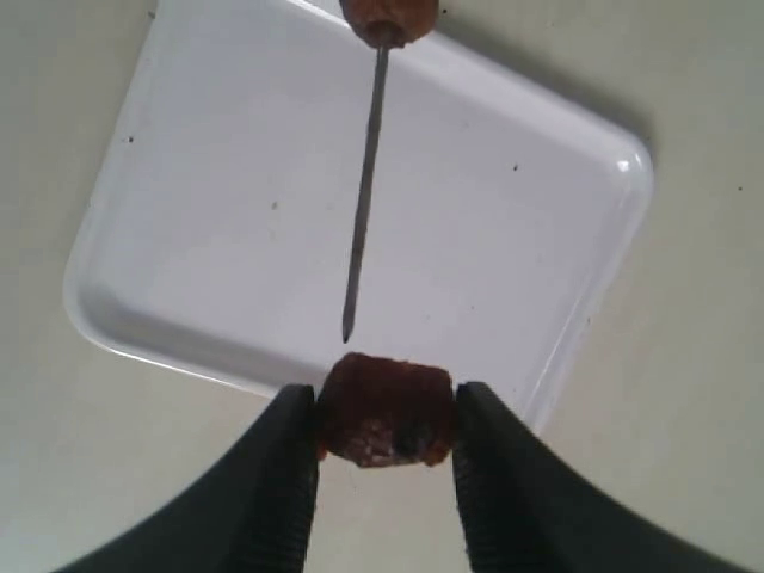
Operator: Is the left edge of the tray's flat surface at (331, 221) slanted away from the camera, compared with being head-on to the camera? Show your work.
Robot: Normal (right, down, forward): [0.22, 0.25, -0.94]
Result: Nope
